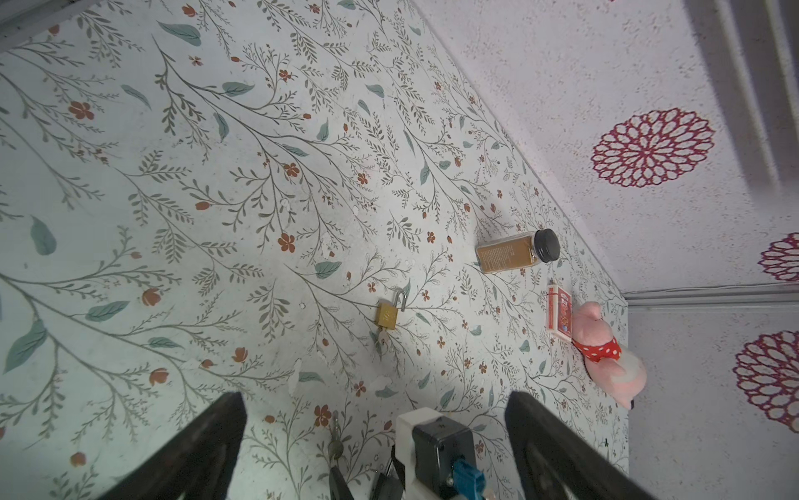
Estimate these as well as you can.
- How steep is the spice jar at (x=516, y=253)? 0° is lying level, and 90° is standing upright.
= 84°
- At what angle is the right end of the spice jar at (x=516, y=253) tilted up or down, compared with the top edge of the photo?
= 13° up
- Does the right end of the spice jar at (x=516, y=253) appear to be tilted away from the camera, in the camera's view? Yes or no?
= No
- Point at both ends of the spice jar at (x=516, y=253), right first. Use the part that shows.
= (x=559, y=243) and (x=478, y=261)
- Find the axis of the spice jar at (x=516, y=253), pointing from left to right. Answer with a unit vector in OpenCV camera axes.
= (0.68, -0.22, -0.70)
